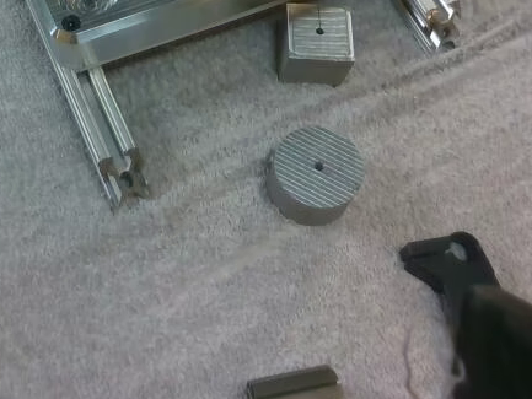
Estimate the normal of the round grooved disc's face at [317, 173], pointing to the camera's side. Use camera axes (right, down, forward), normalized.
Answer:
x=0.15, y=-0.37, z=-0.92
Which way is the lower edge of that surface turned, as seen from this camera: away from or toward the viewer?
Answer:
Toward.
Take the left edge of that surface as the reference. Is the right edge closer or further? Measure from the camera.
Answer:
Further.
